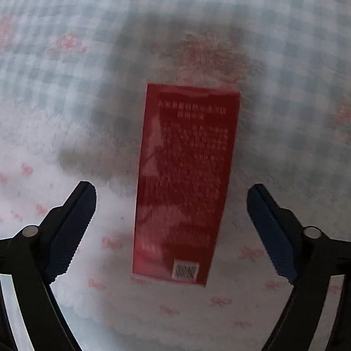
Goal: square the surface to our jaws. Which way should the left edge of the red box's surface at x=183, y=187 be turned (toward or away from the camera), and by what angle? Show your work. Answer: Normal (right, down, forward): [-0.17, 0.24, -0.96]
Line between the fingertips: [1.00, 0.00, 0.03]
Result: turn it toward the camera by 11 degrees
